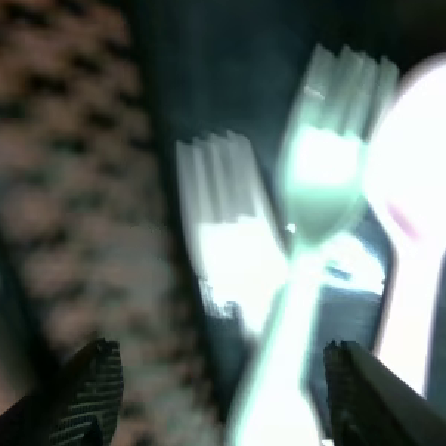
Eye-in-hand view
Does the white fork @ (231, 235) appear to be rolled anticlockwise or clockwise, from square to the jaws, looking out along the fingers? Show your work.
Ends: upper (204, 135); lower (260, 339)
Axis, lower to upper (right, down, forward): (-0.24, -0.85, -0.47)
Fingers: (-0.01, -0.49, 0.87)
Result: Anticlockwise
